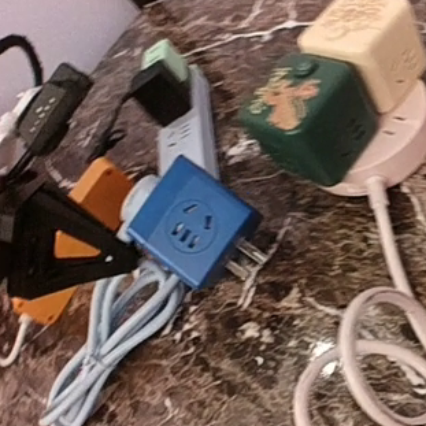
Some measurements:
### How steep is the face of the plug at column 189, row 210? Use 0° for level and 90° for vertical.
31°

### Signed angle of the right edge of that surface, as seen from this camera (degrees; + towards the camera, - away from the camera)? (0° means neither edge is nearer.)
15

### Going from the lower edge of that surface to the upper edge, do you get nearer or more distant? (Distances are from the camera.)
more distant

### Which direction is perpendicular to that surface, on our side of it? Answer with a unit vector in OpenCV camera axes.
(-0.21, -0.21, -0.96)

